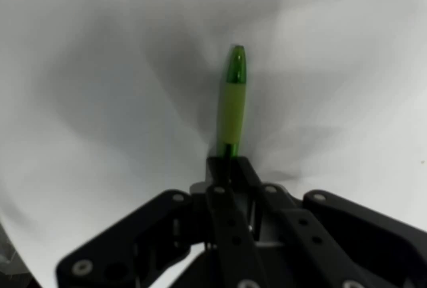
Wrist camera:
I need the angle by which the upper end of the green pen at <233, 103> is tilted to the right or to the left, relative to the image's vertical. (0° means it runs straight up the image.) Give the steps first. Ends: upper <240, 45>; lower <226, 157>
Result: To the right by 7°.
